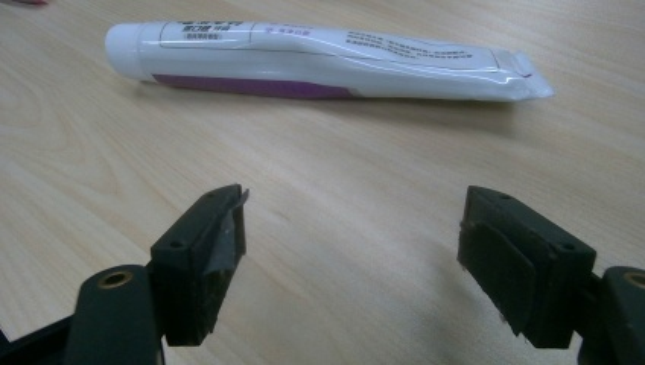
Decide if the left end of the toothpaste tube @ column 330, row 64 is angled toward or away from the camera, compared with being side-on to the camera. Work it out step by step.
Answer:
Ends: left column 106, row 51; right column 555, row 79
Axis, right to left (right, down, forward): [-0.98, -0.12, 0.15]
Result: away
